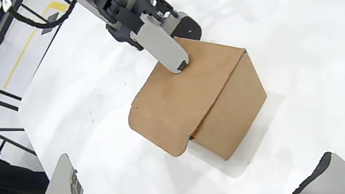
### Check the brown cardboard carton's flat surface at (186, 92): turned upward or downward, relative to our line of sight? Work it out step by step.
Normal (right, down, forward): x=-0.55, y=-0.42, z=-0.72
Result: Up

